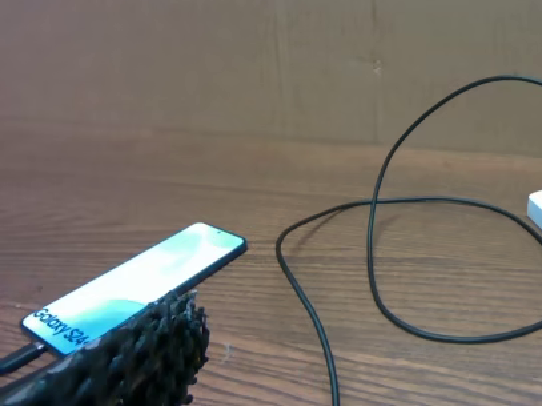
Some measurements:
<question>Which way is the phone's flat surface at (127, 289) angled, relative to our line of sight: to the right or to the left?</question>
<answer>To the left</answer>
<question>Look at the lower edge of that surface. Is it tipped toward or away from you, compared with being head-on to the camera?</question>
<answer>Toward me</answer>
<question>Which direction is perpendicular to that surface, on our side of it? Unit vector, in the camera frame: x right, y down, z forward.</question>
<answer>(-0.16, -0.86, -0.49)</answer>
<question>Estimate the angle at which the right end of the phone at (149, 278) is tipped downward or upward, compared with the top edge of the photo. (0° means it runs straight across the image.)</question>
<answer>29° upward</answer>
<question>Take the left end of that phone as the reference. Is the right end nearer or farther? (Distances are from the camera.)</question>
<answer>Farther</answer>
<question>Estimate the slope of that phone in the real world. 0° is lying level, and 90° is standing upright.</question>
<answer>0°</answer>
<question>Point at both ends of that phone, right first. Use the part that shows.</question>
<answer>(238, 228) and (32, 343)</answer>
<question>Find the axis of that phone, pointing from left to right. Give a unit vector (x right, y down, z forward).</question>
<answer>(0.75, -0.42, 0.50)</answer>
